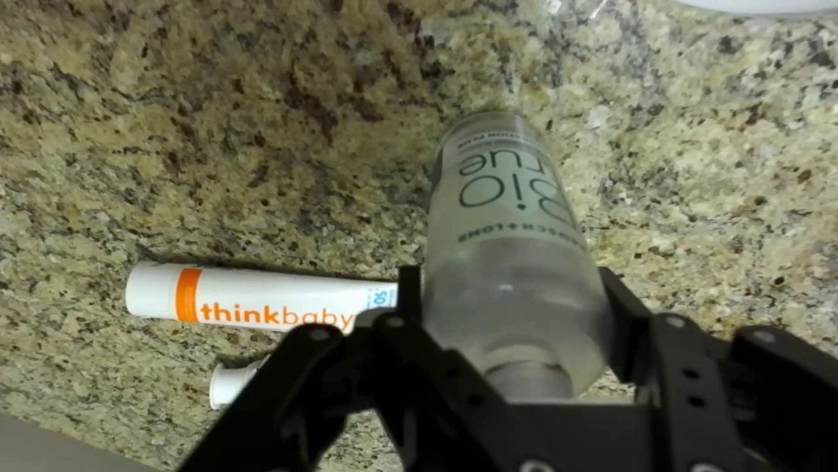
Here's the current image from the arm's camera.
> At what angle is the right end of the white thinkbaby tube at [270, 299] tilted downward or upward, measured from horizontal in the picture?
4° down
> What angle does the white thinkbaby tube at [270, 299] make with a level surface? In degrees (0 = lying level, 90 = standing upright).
8°
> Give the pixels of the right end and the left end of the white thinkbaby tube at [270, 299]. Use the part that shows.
[395, 307] and [125, 290]
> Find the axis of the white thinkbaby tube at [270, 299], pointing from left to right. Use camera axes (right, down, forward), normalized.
x=0.99, y=0.08, z=0.12
